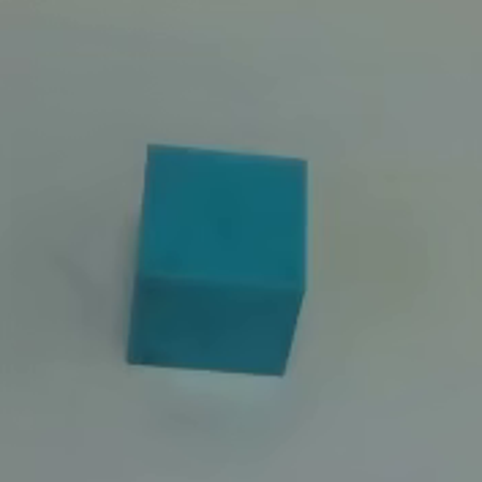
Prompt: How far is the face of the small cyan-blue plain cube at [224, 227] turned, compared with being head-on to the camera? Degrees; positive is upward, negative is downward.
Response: 35

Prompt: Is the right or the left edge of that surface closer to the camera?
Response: The left edge

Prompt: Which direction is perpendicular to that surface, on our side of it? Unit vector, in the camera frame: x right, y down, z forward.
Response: [0.13, -0.56, -0.82]

